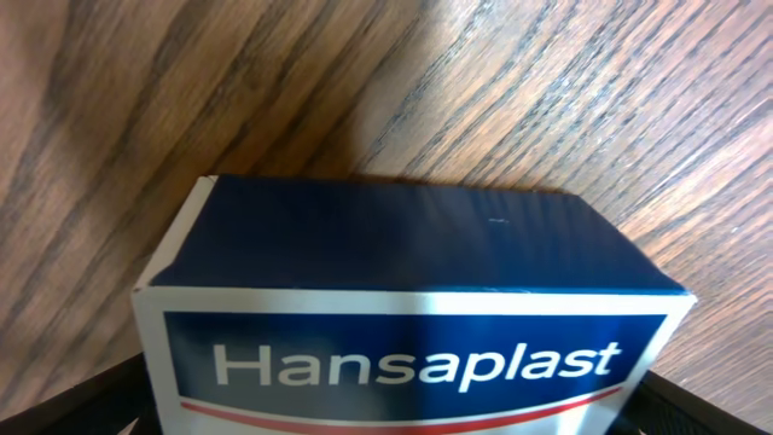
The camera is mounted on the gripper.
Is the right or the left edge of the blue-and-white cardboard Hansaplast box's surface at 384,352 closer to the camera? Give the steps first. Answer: Normal (right, down, forward): x=0.14, y=0.48, z=-0.87
Result: left
